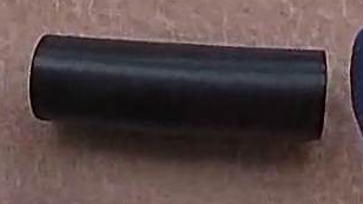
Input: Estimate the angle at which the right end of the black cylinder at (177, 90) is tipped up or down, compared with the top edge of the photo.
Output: down by 4 degrees
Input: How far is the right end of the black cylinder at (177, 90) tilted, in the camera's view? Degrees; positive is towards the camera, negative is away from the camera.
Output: 6
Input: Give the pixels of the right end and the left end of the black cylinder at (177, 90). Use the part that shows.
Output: (325, 97) and (30, 76)
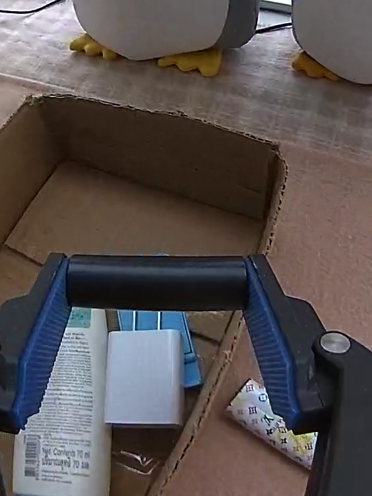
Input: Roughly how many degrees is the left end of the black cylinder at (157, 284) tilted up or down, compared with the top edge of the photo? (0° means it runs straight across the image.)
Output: up by 1 degree
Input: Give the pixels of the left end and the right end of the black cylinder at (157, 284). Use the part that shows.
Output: (66, 280) and (248, 284)
